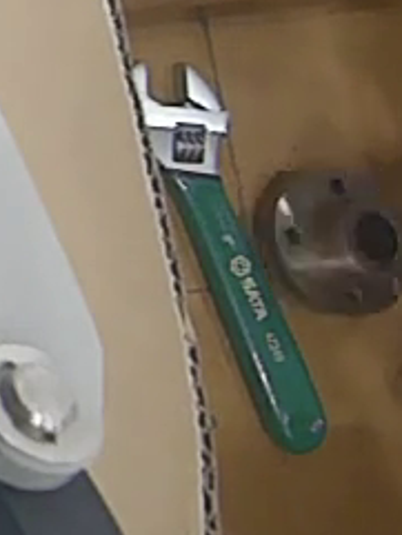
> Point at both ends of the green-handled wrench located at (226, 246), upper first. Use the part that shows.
(154, 60) and (298, 451)
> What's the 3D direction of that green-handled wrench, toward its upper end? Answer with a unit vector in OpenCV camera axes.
[-0.25, -0.95, -0.19]
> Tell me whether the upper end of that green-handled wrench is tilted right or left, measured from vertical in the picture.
Left.
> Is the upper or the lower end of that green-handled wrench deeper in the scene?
Lower.
